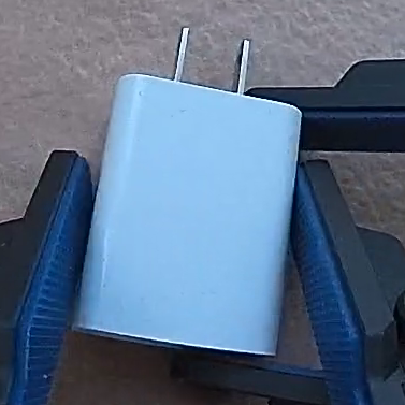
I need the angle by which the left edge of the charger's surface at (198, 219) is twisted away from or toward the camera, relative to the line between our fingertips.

7° toward

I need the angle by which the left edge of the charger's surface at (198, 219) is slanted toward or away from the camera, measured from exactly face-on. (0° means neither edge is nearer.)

9° toward

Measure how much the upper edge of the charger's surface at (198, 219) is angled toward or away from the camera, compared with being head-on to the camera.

12° away

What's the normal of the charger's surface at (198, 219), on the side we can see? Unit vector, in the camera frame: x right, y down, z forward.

(0.16, -0.22, -0.96)

